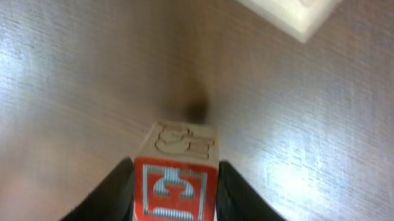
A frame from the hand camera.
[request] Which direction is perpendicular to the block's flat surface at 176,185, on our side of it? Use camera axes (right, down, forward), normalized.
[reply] (-0.02, 0.26, -0.97)
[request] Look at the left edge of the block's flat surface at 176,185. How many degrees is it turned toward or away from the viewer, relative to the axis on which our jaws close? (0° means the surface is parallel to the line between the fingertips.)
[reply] away by 6°
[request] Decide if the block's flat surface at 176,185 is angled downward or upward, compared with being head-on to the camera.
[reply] down
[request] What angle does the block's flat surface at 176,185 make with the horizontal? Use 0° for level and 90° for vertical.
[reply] 17°
